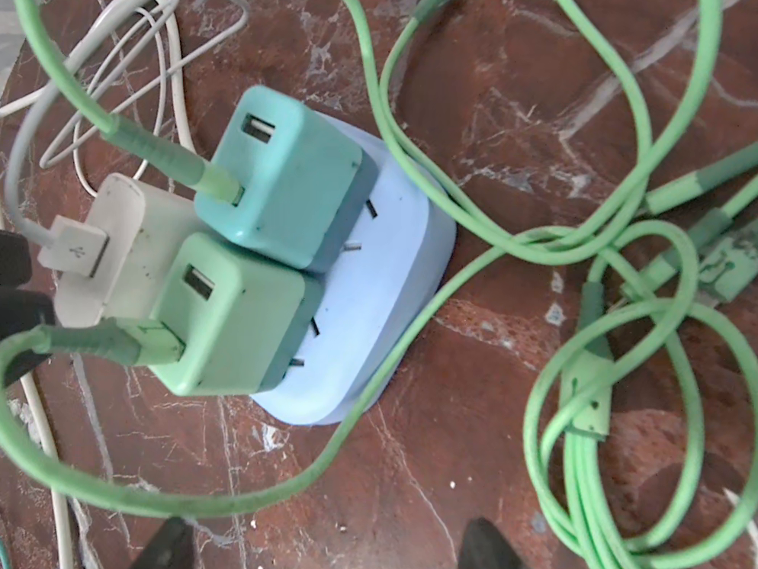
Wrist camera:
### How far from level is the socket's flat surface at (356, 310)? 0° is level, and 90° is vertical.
15°

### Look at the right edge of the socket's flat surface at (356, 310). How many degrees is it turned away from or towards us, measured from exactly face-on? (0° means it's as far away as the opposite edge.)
17° towards us

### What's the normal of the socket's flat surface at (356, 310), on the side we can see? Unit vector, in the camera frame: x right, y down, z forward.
(-0.24, -0.01, -0.97)

